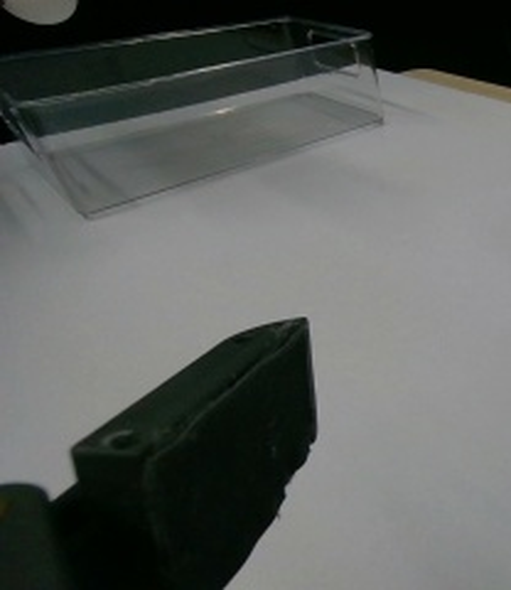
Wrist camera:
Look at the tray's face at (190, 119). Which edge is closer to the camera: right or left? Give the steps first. Normal (right, down, forward): (0.46, 0.57, -0.68)
Result: Left.
